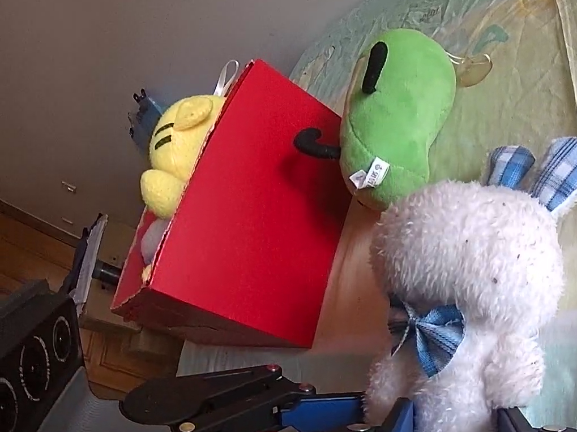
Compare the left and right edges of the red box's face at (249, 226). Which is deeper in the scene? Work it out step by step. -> Normal (right, down, forward): [0.50, -0.21, -0.84]
Result: the right edge
